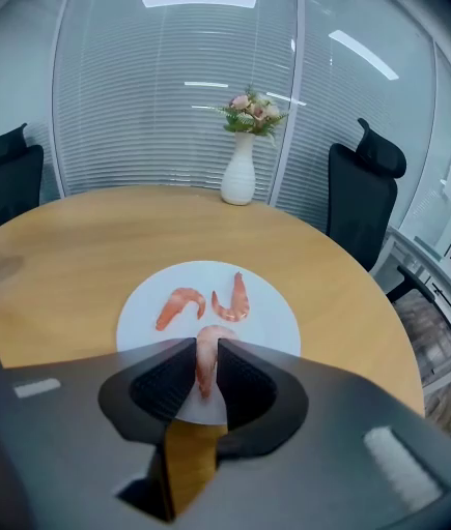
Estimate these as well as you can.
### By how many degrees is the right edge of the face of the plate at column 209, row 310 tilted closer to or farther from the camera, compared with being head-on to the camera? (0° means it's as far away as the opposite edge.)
5° farther.

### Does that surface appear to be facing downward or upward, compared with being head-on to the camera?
Up.

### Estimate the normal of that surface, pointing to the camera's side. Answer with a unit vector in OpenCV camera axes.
x=0.14, y=-0.77, z=-0.63

